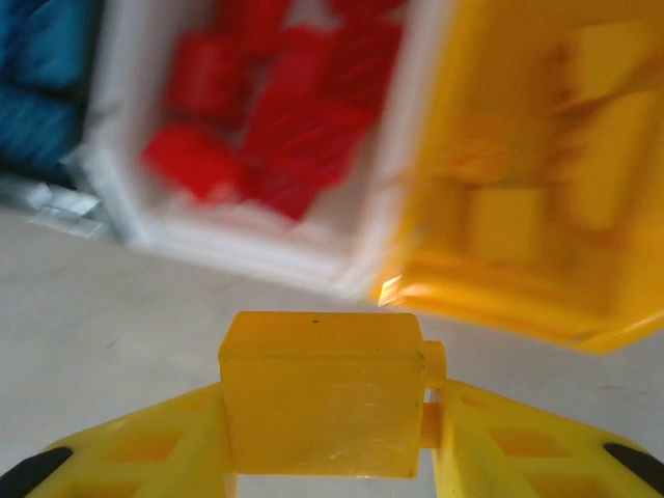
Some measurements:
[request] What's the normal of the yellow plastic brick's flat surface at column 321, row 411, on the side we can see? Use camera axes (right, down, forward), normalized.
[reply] [-0.02, 0.36, -0.93]
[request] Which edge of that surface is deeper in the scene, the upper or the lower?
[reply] lower
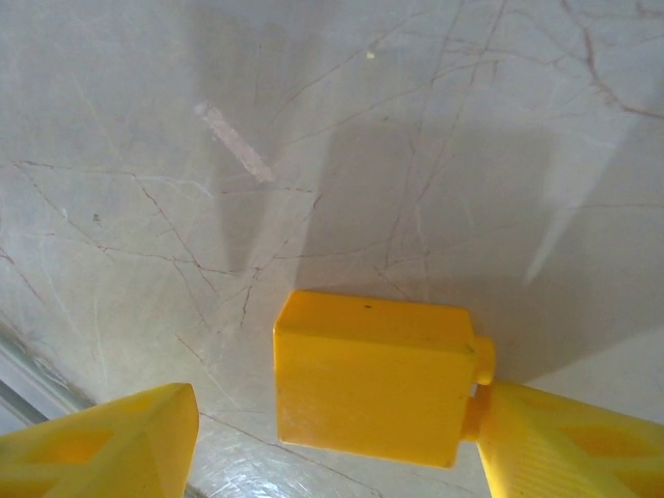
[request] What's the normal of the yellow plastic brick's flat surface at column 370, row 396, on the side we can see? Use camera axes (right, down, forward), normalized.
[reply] [-0.17, 0.38, -0.91]
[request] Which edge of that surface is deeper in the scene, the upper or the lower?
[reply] lower
